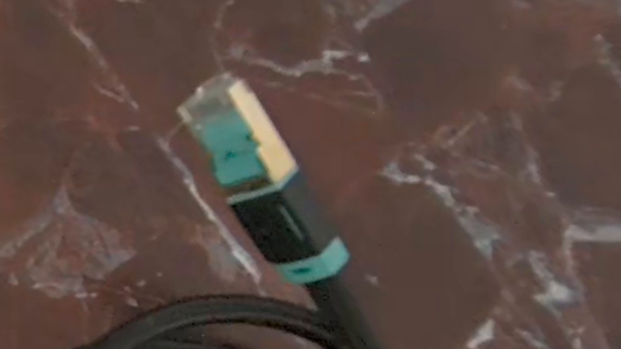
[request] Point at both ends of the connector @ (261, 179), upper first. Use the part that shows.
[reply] (206, 82) and (318, 281)
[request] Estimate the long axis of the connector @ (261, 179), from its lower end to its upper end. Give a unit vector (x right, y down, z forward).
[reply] [-0.44, -0.87, -0.24]
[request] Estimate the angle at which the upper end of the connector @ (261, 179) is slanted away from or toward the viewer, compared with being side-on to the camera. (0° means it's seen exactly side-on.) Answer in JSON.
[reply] {"direction": "toward", "degrees": 13}
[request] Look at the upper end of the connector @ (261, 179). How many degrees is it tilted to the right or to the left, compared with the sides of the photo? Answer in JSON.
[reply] {"direction": "left", "degrees": 29}
